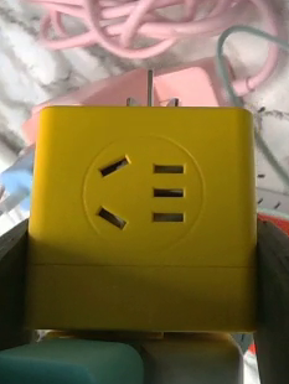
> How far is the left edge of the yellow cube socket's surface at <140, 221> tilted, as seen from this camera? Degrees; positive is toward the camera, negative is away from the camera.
-4
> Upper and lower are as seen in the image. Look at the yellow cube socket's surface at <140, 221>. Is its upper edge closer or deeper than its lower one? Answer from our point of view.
Deeper.
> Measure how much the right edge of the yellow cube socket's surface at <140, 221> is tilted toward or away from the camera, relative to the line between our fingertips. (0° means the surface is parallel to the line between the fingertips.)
0 deg.
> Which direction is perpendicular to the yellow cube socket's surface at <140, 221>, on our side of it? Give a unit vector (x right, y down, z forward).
x=-0.06, y=-0.23, z=-0.97
